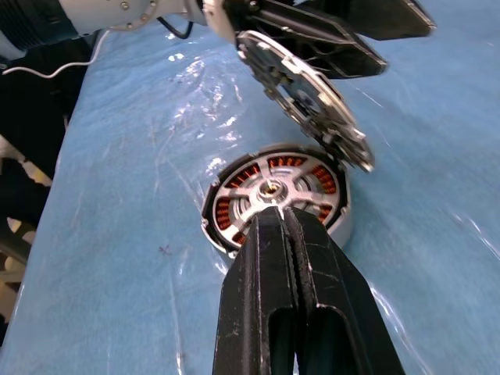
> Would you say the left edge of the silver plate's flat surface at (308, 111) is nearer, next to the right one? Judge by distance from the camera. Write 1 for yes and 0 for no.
0
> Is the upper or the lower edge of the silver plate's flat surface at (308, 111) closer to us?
upper
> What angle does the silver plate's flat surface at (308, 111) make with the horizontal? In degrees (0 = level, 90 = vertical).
70°
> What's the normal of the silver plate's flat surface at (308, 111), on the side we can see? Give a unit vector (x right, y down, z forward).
[-0.68, 0.73, 0.04]
